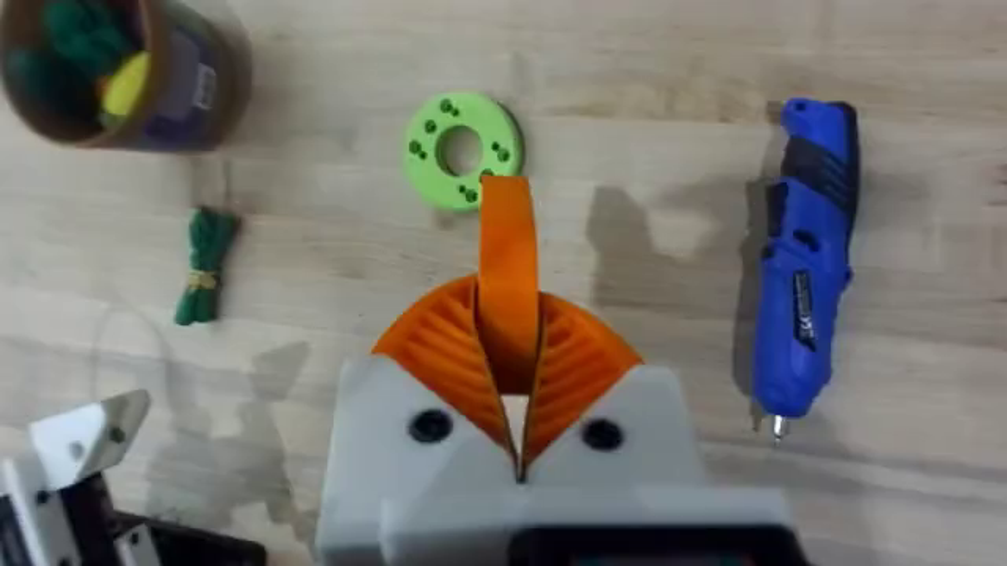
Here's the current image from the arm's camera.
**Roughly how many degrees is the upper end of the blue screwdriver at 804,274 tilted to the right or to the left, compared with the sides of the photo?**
9° right

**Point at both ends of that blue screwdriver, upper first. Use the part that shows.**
830,99 and 778,442

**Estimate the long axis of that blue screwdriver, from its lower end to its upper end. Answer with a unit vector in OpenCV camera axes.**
x=0.14, y=-0.99, z=-0.04

